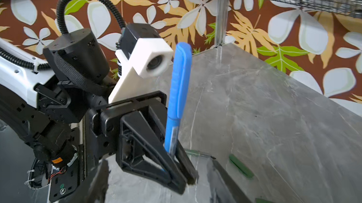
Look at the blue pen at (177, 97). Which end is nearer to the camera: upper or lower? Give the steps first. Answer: Ends: upper (185, 42); lower (168, 156)
Axis, lower to upper (right, down, forward): x=0.16, y=-0.86, z=-0.49
Result: upper
